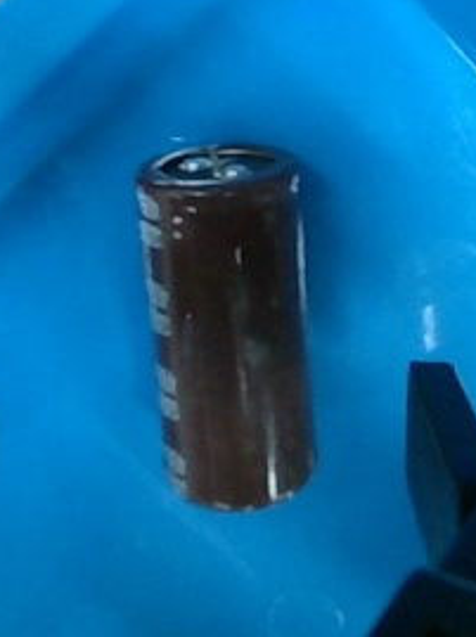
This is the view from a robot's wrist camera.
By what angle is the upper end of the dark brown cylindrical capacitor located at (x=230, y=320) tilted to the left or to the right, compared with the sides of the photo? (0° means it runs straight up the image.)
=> left by 3 degrees
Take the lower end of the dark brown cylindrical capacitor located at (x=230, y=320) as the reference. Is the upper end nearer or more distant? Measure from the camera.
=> nearer
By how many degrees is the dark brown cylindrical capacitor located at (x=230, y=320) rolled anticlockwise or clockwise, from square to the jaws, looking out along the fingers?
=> anticlockwise by 1 degree
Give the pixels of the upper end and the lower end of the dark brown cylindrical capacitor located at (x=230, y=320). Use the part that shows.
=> (x=221, y=146) and (x=239, y=509)
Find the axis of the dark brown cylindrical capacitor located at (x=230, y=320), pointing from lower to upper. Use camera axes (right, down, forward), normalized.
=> x=-0.05, y=-0.91, z=-0.41
